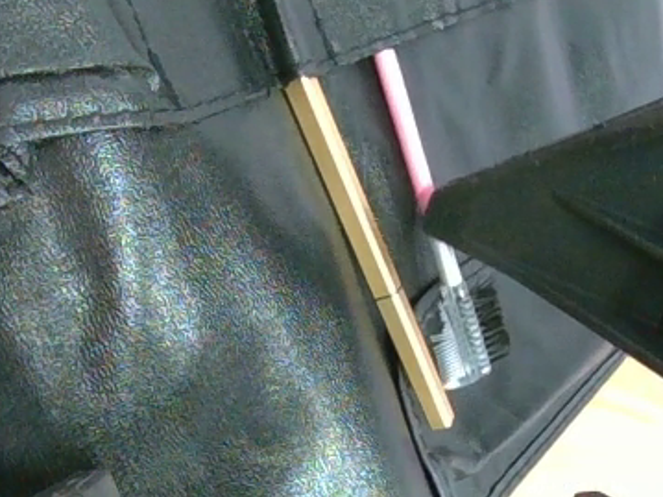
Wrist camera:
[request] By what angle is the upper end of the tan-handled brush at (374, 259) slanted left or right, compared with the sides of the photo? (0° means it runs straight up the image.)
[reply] left by 23 degrees
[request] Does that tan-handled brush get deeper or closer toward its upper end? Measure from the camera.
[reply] closer
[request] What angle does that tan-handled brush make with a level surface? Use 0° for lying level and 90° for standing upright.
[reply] 2 degrees
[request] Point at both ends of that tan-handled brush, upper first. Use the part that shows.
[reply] (298, 80) and (445, 428)
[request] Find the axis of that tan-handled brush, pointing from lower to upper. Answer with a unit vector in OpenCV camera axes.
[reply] [-0.40, -0.90, -0.19]
